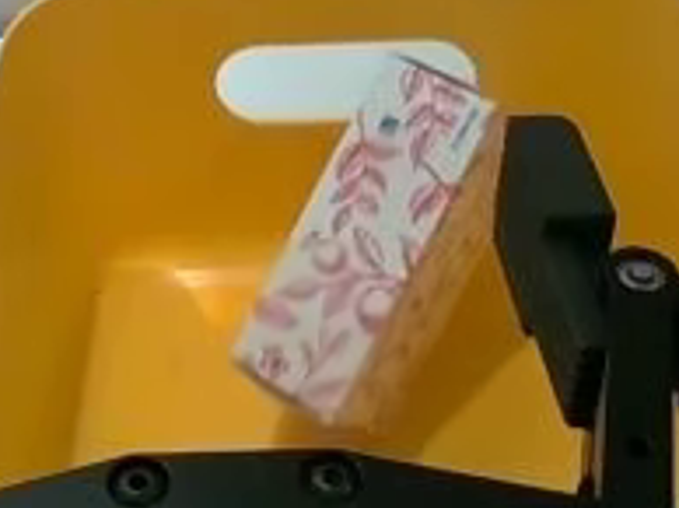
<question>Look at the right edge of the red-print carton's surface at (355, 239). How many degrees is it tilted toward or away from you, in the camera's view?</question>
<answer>Toward me by 17°.</answer>
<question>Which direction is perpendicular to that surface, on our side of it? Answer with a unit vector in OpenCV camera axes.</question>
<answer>[-0.30, -0.11, -0.95]</answer>
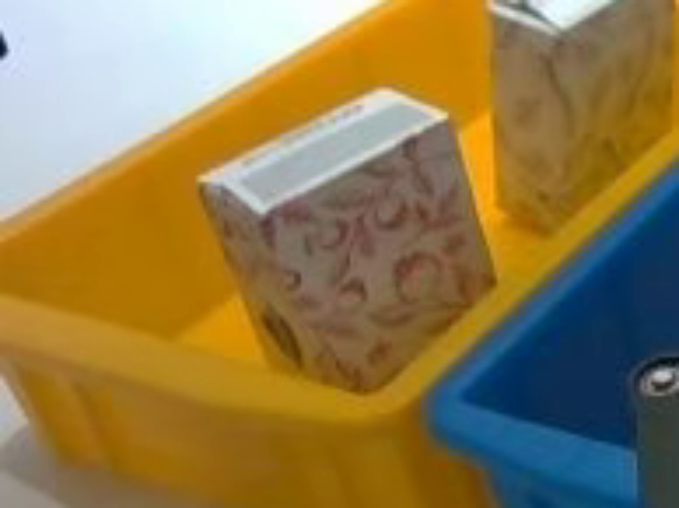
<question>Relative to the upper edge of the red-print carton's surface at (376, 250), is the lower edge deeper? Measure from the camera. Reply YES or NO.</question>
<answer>YES</answer>
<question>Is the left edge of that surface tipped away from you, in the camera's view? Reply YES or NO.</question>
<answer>NO</answer>
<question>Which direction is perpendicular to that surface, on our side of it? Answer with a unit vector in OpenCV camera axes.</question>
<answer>[0.51, 0.43, -0.75]</answer>
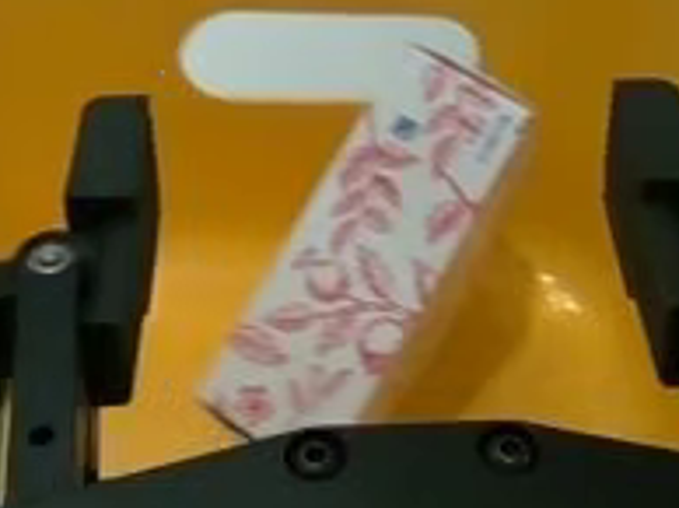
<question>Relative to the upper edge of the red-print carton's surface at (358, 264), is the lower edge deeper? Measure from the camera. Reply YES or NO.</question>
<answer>NO</answer>
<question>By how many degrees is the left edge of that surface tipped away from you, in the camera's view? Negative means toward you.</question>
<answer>11</answer>
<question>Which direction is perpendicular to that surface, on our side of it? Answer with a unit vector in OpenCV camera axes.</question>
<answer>[-0.20, -0.19, -0.96]</answer>
